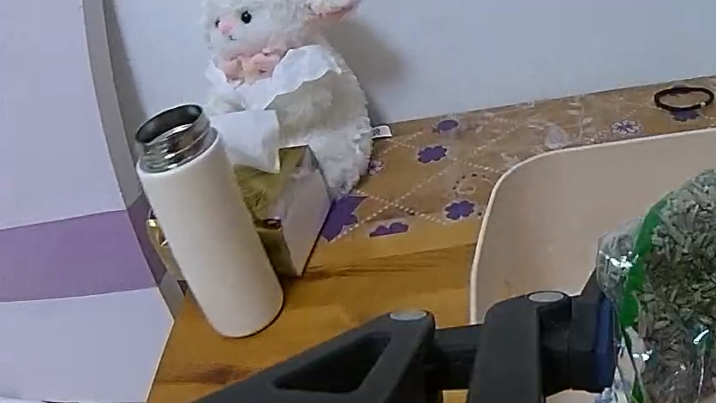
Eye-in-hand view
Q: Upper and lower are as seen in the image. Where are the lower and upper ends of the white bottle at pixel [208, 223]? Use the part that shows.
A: [258, 332] and [168, 109]
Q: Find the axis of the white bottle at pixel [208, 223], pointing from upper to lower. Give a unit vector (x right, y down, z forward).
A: [0.25, 0.84, 0.48]
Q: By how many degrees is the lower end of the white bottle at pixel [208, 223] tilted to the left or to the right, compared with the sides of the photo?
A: 22° right.
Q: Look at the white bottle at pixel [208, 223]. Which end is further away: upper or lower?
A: Lower.
